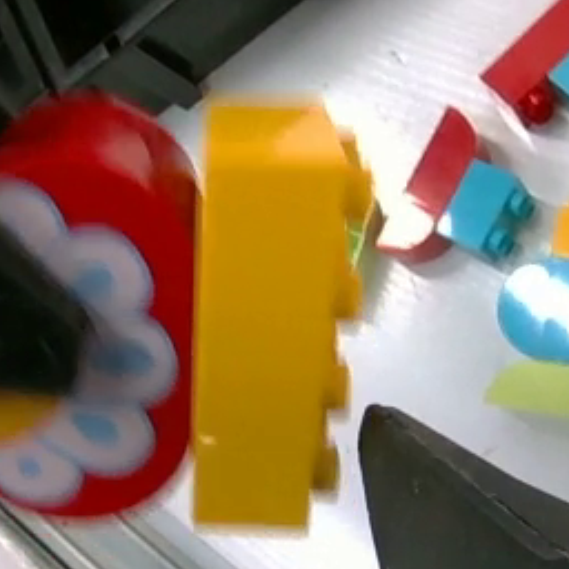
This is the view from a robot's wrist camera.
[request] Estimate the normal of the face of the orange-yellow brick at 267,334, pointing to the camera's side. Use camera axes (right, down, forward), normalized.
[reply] x=0.07, y=0.36, z=-0.93
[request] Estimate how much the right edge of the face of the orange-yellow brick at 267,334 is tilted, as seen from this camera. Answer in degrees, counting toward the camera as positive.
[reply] -3
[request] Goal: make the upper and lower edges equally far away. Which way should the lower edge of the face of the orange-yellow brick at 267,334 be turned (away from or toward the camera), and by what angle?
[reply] turn it 24° toward the camera
